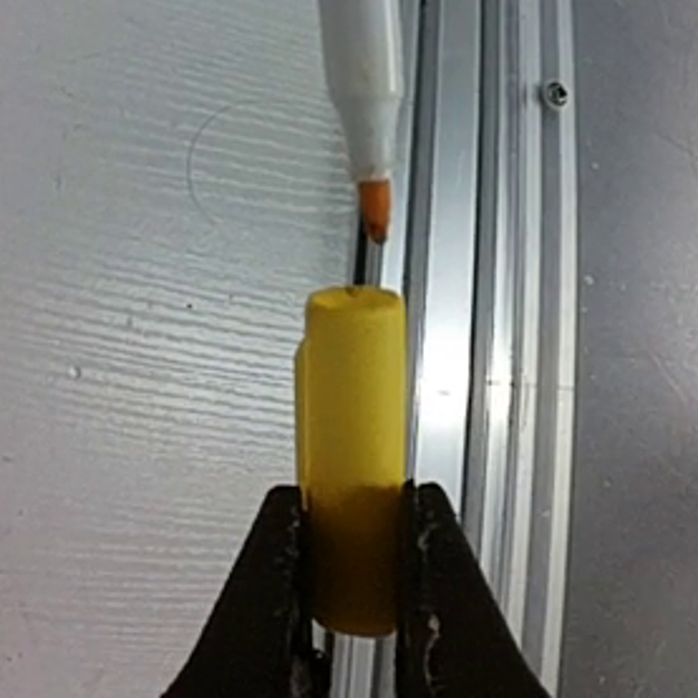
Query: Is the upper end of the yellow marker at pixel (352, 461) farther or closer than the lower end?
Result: Closer.
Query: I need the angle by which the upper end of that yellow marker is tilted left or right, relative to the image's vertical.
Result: 0 degrees.
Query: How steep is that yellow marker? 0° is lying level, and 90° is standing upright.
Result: 16 degrees.
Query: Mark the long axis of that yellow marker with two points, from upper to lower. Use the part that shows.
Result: (351, 288) and (353, 634)
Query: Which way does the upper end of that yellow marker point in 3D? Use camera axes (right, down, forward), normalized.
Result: [-0.01, -0.97, -0.23]
